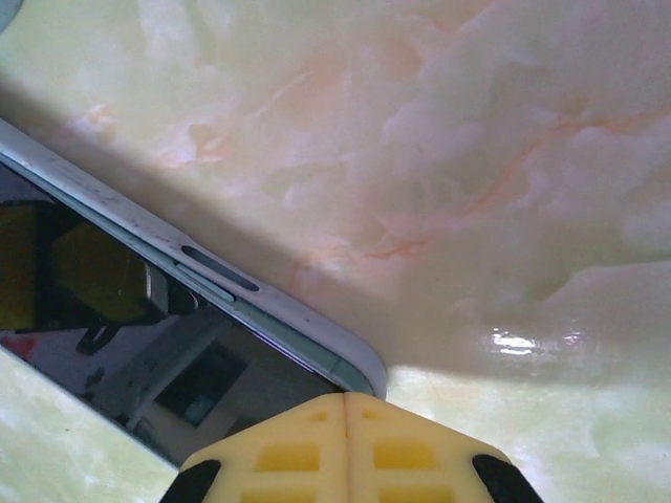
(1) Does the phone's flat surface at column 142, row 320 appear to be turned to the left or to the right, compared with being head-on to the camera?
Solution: left
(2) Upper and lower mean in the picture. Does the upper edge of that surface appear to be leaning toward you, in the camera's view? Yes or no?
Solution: yes
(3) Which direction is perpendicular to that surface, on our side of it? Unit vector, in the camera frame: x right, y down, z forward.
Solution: x=-0.31, y=0.35, z=-0.88
